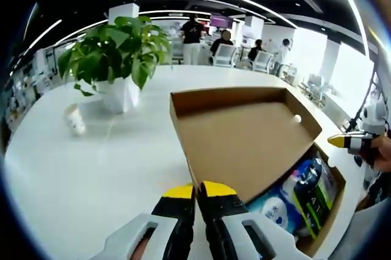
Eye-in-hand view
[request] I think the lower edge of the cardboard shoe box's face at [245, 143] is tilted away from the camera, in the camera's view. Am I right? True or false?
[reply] false
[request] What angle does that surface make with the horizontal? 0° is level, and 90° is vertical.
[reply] 11 degrees
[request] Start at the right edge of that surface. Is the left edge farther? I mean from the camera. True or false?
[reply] false
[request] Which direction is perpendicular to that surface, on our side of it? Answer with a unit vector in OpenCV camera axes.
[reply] x=0.12, y=-0.59, z=-0.80
